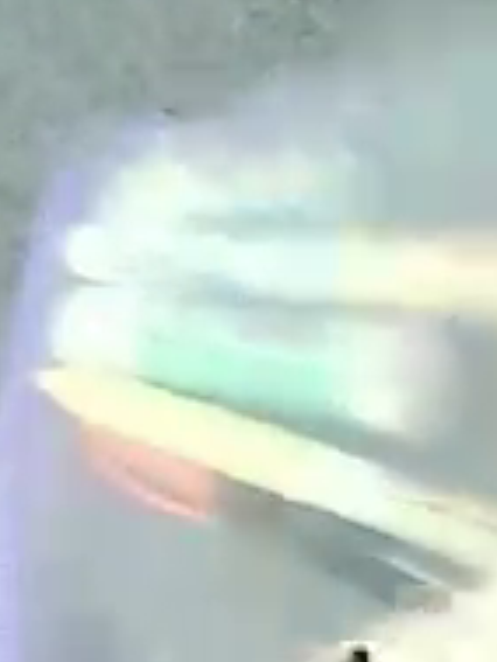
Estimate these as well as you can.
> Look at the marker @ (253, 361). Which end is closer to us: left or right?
The right end.
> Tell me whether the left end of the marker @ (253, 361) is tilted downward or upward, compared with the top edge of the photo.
Upward.
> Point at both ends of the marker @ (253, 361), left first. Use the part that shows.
(51, 324) and (447, 396)
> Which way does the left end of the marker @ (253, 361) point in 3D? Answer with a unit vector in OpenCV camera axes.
x=-0.93, y=-0.16, z=0.34
